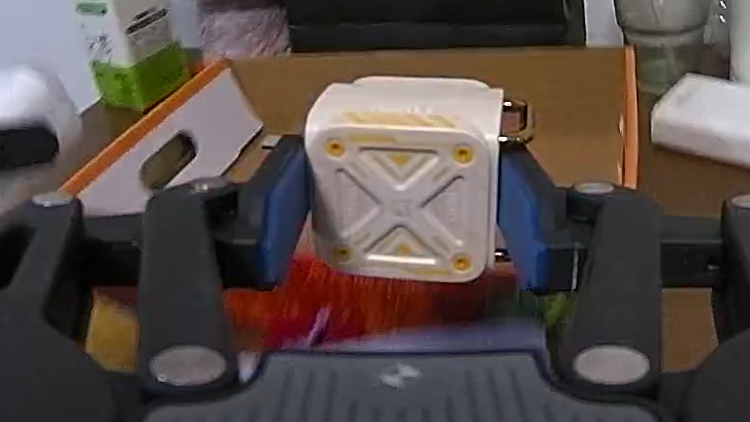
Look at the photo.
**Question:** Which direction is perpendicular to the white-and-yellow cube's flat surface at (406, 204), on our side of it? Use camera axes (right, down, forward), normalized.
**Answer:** [-0.21, 0.56, -0.80]

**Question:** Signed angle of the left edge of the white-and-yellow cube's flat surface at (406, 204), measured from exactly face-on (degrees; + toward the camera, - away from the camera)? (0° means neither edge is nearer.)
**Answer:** -12

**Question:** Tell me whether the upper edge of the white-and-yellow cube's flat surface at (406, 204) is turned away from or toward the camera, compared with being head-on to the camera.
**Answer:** toward

